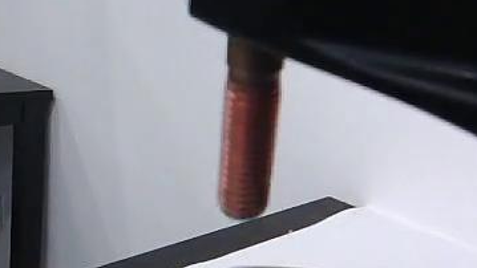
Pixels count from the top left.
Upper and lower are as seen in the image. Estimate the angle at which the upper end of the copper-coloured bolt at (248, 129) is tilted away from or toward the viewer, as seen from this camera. 28 deg toward the viewer
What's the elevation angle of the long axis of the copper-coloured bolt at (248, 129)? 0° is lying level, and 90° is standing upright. 76 deg
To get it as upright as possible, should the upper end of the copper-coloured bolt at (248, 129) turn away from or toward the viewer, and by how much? turn it 13 deg away from the viewer
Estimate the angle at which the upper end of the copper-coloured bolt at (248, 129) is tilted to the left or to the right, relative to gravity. 1 deg to the left
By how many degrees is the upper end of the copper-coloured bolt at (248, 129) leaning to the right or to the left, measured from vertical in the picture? 4 deg to the right
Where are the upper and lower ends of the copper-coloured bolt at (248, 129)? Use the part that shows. (255, 37) and (241, 219)
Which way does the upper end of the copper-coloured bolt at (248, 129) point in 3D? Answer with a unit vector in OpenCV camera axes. x=0.06, y=-0.88, z=-0.47
